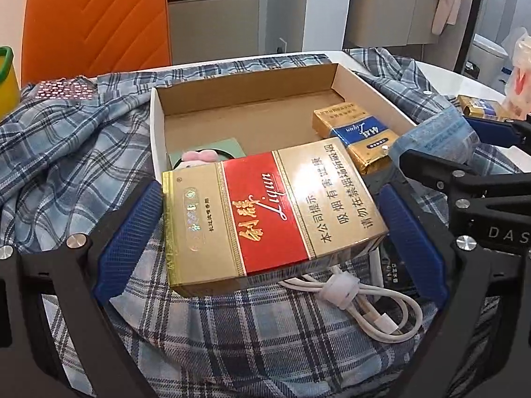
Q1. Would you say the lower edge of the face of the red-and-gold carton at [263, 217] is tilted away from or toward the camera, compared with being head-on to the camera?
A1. Toward the camera

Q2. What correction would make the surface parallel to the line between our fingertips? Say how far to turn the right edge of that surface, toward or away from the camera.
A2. Turn it 2° away from the camera

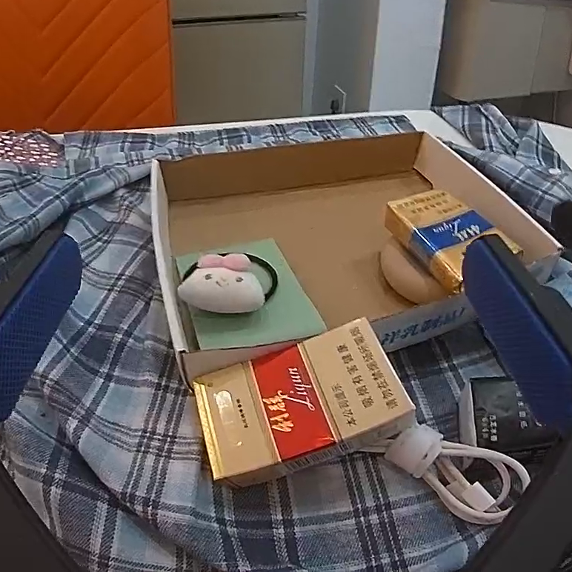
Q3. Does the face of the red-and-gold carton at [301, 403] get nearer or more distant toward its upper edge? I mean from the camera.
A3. More distant

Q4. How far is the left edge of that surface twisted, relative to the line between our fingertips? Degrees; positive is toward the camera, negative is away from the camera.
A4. -15

